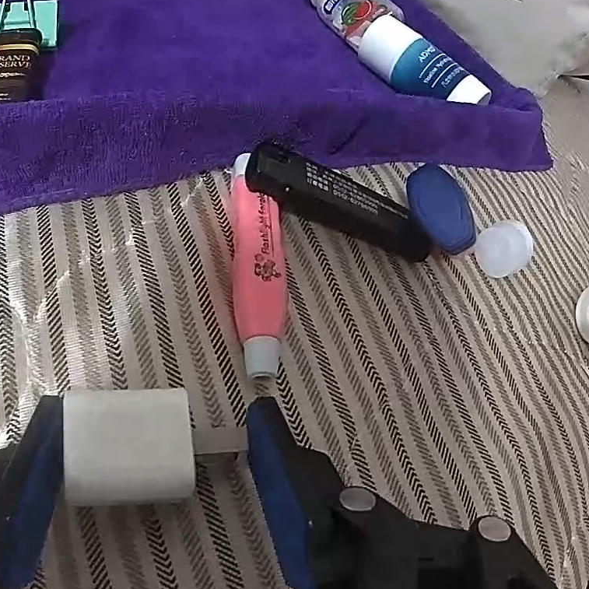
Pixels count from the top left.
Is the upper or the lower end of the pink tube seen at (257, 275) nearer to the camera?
Lower
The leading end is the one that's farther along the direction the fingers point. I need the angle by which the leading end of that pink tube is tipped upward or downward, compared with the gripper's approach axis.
46 deg up
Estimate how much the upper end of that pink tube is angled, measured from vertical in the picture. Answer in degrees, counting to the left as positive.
5
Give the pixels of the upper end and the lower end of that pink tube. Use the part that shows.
(245, 154) and (265, 396)
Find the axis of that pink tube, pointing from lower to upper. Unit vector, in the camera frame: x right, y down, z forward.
x=-0.10, y=-0.88, z=0.46
